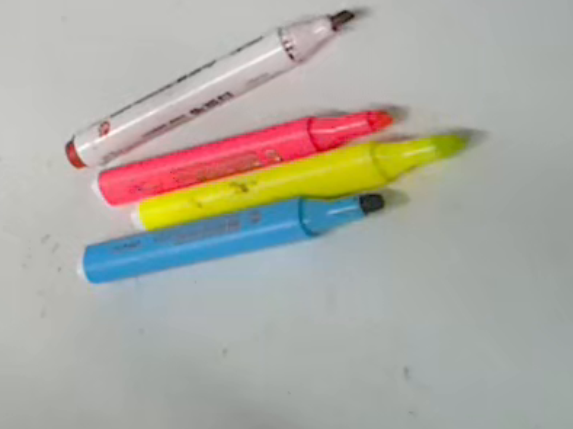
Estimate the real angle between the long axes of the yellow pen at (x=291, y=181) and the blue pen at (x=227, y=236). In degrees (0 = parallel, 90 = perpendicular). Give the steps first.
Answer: Ends: left (x=136, y=215); right (x=466, y=143)
Axis, right to left (right, down, forward): x=-0.90, y=0.21, z=0.38
Other ends: right (x=386, y=202); left (x=82, y=266)
Other axis, left to right: x=0.88, y=-0.22, z=-0.41
Result: 2 deg
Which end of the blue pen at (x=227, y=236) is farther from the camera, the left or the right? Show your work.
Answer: Ends: right (x=386, y=202); left (x=82, y=266)
Axis, left to right (right, down, forward): x=0.88, y=-0.22, z=-0.41
Result: the left end
